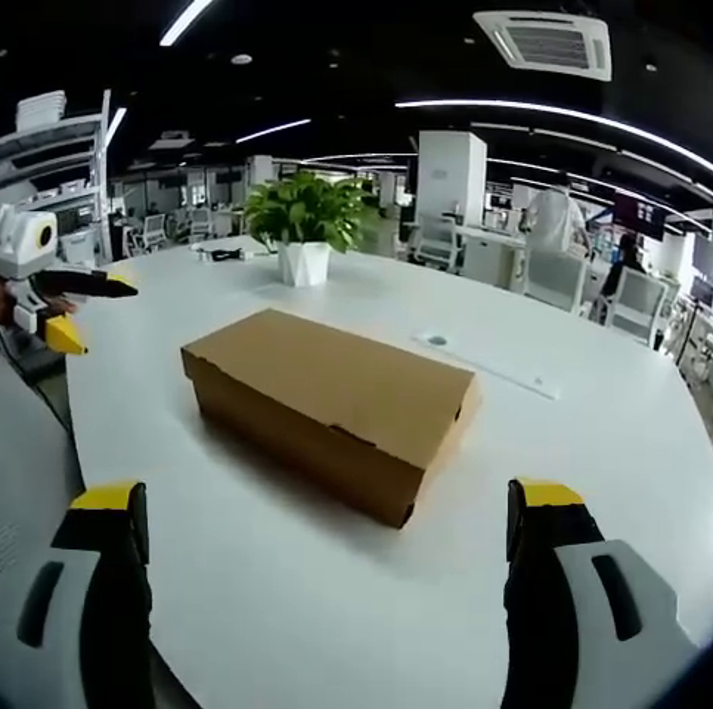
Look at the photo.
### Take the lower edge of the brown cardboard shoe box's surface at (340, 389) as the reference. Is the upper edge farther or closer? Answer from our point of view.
farther

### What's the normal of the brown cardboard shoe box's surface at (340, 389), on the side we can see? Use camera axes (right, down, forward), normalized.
(0.06, -0.87, -0.49)

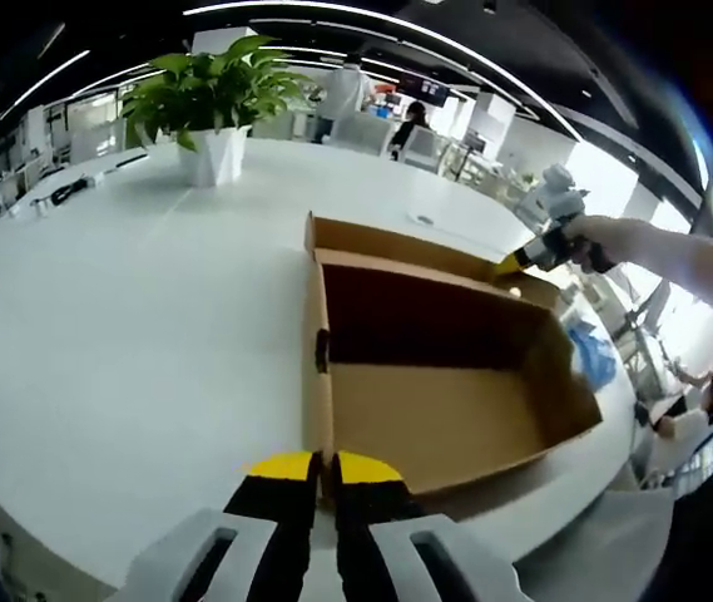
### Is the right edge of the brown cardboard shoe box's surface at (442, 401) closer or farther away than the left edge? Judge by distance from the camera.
farther away

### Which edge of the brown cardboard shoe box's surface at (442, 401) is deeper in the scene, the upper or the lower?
upper

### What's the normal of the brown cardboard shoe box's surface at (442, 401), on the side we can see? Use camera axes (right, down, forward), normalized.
(0.26, -0.69, -0.68)

